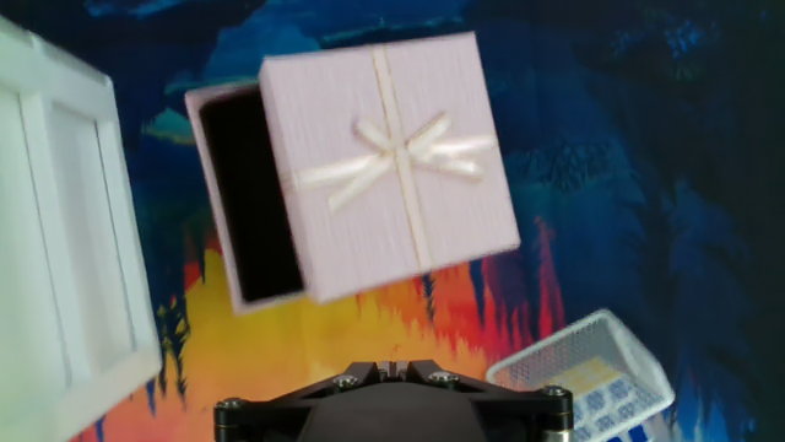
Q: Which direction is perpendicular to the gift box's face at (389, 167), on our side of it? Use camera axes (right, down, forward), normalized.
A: x=0.32, y=-0.06, z=-0.95
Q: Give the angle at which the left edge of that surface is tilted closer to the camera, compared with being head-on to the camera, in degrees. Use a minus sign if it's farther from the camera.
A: 19
